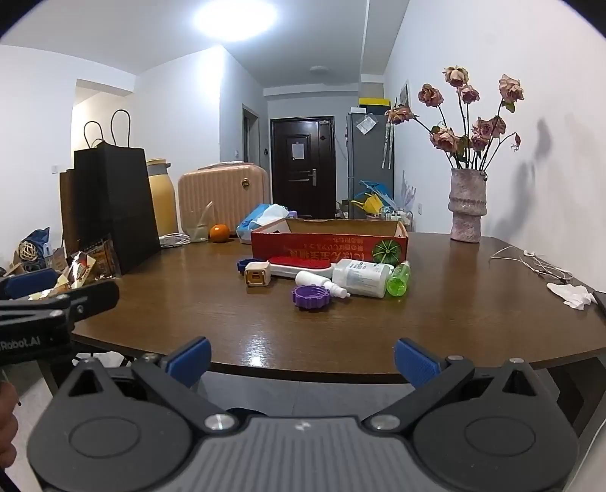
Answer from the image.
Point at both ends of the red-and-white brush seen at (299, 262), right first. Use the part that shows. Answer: (330, 265) and (268, 259)
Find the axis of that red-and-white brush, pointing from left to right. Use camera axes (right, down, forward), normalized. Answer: x=0.91, y=0.07, z=-0.41
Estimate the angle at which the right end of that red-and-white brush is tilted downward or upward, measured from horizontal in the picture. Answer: 6 degrees down.
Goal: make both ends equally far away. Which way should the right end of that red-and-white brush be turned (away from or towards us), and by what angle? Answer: Turn it 25 degrees away from us.
